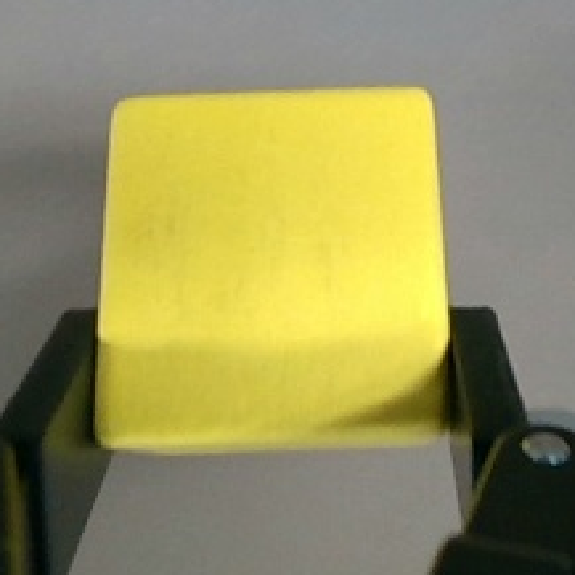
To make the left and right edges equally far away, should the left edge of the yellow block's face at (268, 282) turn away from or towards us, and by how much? Turn it 5° towards us
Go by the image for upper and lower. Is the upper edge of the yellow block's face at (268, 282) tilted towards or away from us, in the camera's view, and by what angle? 6° away
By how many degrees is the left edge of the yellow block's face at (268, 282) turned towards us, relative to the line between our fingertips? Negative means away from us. -1
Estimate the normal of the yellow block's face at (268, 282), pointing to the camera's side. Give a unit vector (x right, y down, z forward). (-0.07, -0.09, -0.99)
